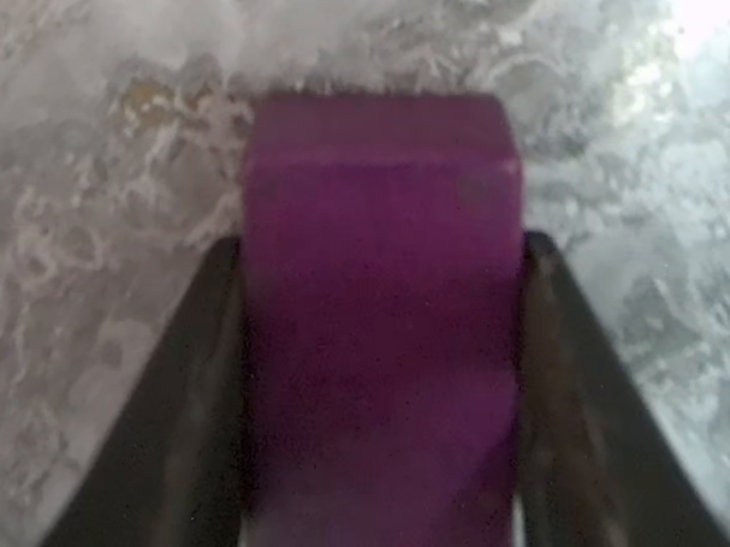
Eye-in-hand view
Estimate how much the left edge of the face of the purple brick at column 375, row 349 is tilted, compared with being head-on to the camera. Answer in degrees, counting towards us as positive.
1
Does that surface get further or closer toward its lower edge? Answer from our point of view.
further
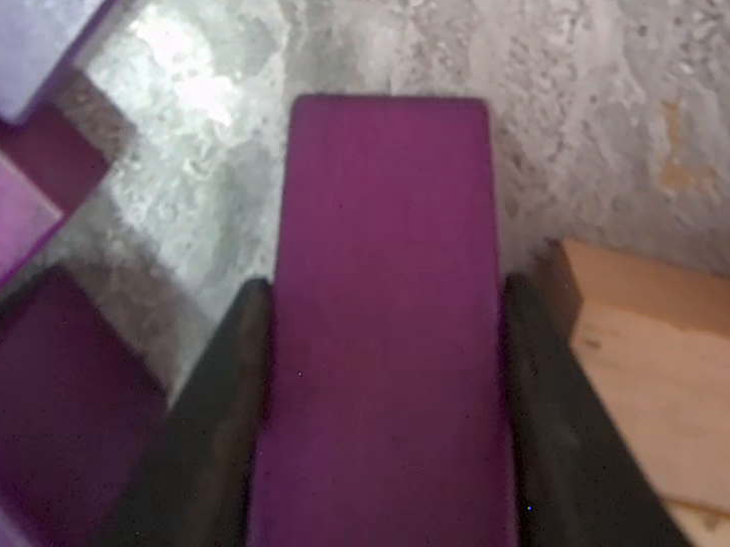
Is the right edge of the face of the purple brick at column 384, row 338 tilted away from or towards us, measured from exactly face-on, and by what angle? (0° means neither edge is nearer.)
2 deg towards
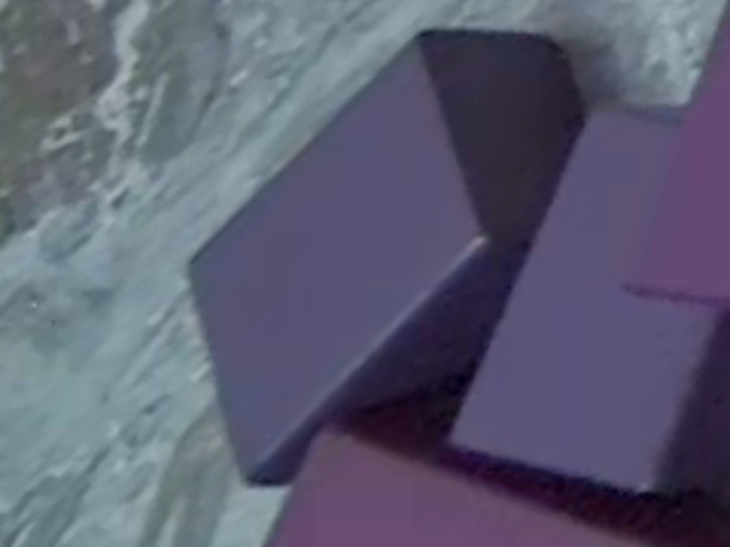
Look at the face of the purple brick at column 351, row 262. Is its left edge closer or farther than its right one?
farther
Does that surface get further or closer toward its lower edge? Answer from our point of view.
closer
